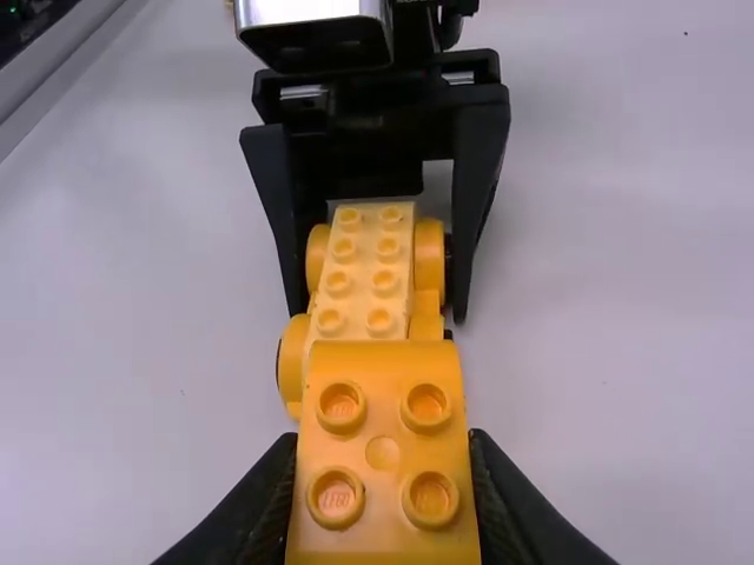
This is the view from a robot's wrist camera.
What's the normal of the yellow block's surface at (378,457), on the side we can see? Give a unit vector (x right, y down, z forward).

[-0.06, -0.56, -0.82]

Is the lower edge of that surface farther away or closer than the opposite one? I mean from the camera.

Closer

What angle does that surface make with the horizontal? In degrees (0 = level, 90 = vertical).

7°

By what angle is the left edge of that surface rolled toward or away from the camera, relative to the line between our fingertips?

2° away

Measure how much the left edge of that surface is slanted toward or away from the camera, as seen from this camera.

3° away

